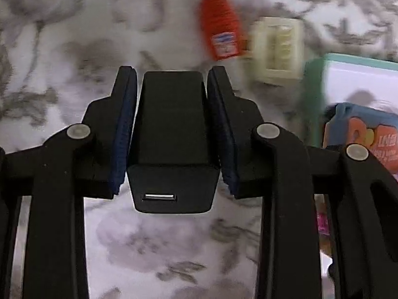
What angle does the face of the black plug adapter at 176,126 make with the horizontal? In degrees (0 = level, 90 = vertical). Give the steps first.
Normal (right, down, forward): x=0.09, y=-0.46, z=-0.89
Up: x=0.27, y=0.06, z=-0.96
Result: 32°

